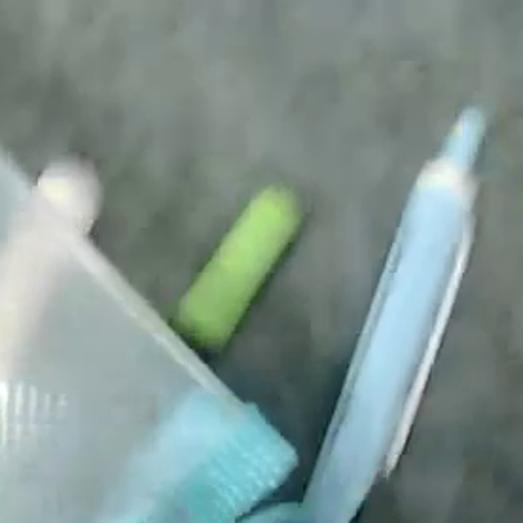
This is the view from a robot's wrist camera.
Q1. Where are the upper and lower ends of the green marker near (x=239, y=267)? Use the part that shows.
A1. (x=292, y=191) and (x=188, y=340)

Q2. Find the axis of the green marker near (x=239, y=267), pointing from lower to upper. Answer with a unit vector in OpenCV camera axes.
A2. x=0.56, y=-0.79, z=0.27

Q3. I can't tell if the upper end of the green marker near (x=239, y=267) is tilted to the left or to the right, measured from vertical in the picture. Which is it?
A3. Right

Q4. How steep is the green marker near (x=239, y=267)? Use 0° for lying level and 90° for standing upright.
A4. 6°

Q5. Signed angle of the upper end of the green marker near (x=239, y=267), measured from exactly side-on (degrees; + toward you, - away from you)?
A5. -15

